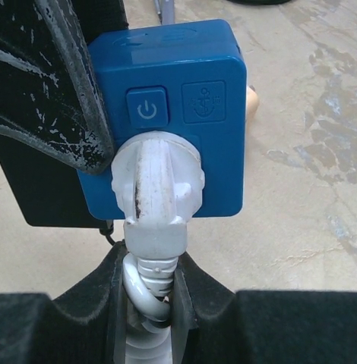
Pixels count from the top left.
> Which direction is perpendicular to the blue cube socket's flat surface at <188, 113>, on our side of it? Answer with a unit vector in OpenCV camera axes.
[0.04, 0.49, -0.87]
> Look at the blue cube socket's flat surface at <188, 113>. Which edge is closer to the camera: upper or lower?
The upper edge
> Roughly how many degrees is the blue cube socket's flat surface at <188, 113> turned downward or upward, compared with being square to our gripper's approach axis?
Upward by 17°
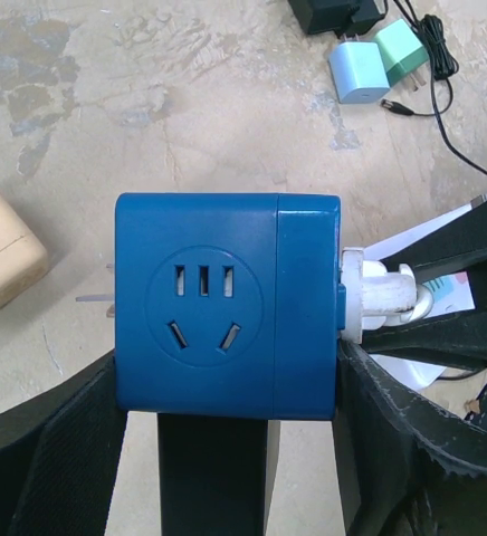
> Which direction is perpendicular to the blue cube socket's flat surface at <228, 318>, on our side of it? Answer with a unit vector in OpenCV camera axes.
[-0.13, 0.02, -0.99]
